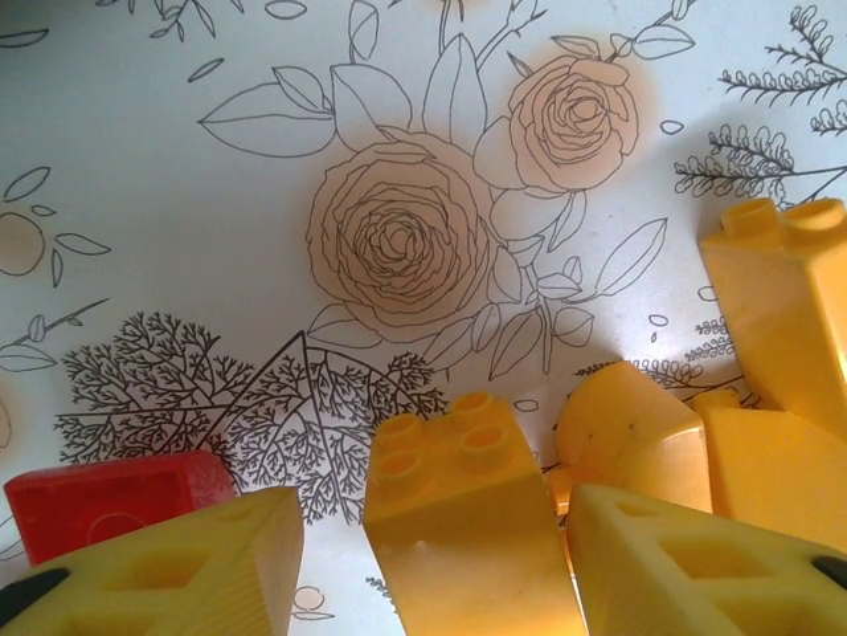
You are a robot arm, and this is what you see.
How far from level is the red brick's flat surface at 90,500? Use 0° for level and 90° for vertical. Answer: 8°
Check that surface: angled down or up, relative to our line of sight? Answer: down
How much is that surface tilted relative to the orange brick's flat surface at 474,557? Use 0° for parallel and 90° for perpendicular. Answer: 8°
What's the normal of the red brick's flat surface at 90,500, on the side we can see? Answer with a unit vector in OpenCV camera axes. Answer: [0.09, 0.35, -0.93]
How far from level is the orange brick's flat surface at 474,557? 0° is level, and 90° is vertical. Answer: 1°
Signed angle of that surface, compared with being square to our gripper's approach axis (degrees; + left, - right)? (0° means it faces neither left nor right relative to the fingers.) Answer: -4
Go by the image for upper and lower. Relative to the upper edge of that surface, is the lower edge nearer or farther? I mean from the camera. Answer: farther
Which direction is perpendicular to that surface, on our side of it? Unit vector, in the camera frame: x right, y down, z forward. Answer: [0.05, 0.22, -0.97]
